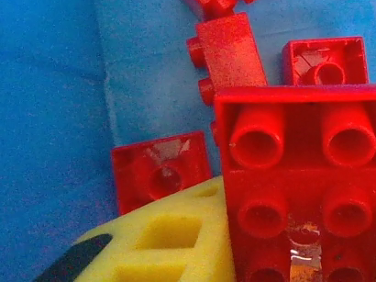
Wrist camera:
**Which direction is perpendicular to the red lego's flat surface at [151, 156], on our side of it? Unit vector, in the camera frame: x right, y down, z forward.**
[-0.09, 0.08, -0.99]

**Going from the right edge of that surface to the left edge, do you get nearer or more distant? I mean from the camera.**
more distant

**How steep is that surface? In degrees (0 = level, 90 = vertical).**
1 degree

